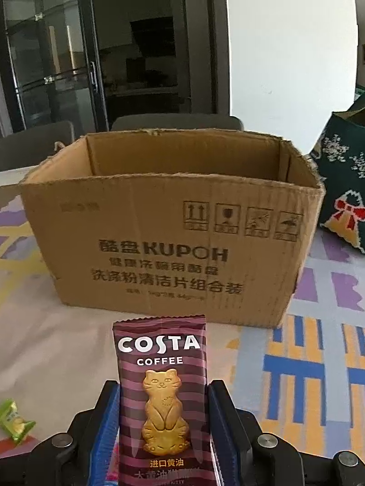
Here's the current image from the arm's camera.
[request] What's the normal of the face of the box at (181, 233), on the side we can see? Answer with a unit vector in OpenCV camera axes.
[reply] x=-0.16, y=0.59, z=-0.79
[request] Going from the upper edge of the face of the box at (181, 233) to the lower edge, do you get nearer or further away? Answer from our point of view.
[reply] further away
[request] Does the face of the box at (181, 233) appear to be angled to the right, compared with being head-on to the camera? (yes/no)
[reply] no
